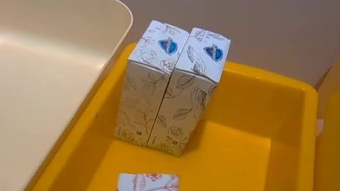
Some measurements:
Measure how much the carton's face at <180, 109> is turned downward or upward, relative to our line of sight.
Down by 41°
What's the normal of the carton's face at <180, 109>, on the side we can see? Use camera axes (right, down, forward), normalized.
(-0.23, 0.61, -0.76)
